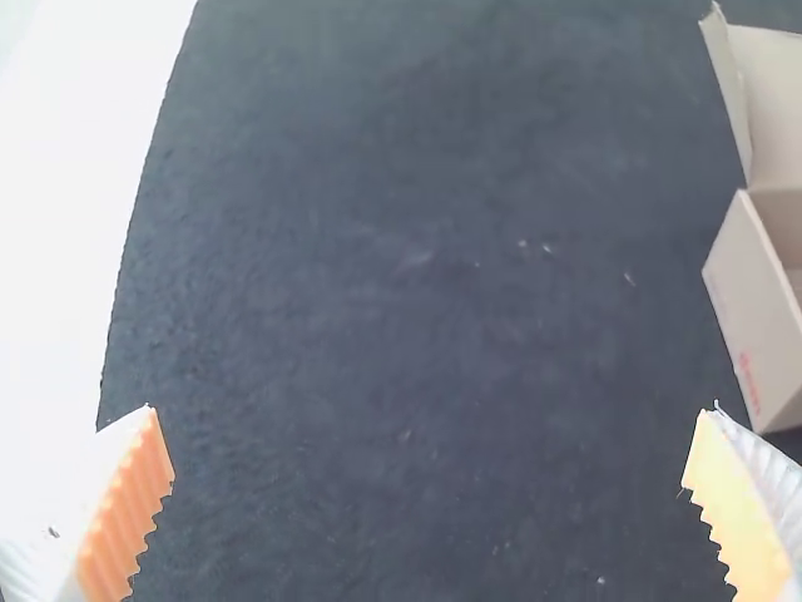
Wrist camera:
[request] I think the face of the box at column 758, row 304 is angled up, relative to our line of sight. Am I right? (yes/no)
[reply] No.
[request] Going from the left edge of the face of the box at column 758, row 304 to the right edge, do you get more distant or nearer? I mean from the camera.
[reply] Nearer.
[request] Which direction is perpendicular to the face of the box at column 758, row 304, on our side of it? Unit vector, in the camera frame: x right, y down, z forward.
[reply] [-1.00, 0.10, 0.00]
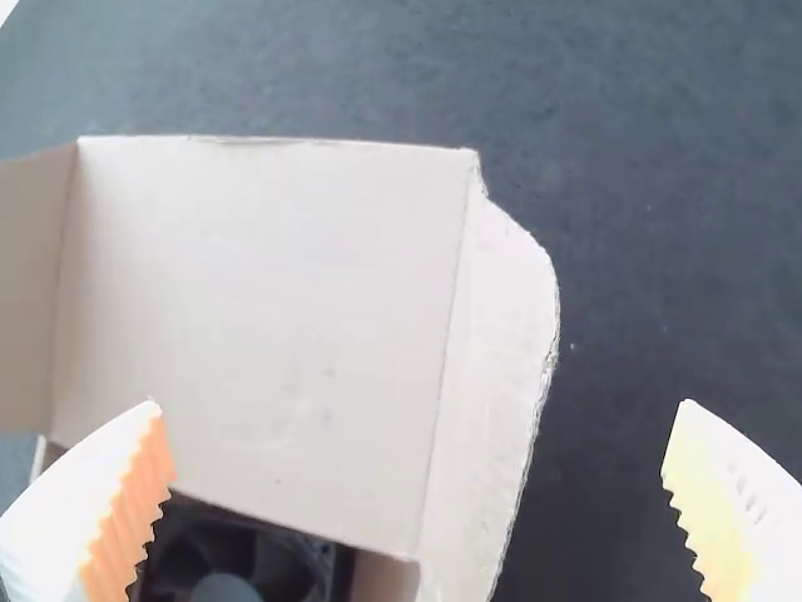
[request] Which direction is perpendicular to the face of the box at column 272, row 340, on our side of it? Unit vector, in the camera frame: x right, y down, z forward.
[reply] [-0.28, -0.03, -0.96]
